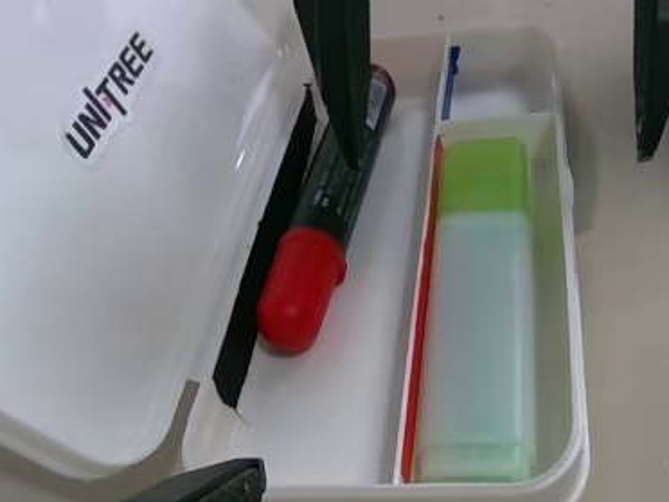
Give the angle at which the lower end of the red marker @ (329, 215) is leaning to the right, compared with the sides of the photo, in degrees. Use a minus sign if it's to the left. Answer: -23
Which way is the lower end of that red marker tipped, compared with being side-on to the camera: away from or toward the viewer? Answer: Toward.
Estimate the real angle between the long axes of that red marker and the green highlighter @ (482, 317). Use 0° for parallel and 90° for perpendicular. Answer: 6°.
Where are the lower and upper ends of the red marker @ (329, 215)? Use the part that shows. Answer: (272, 349) and (391, 73)
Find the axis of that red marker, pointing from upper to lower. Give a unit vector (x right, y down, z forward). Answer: (-0.26, 0.62, -0.74)
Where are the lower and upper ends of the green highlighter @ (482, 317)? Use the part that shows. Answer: (475, 484) and (488, 138)
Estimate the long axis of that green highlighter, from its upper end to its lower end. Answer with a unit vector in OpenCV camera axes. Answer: (-0.16, 0.66, -0.74)
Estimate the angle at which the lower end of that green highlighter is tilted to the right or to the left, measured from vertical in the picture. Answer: Left by 2°.
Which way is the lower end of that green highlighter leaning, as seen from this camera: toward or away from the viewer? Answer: Toward.
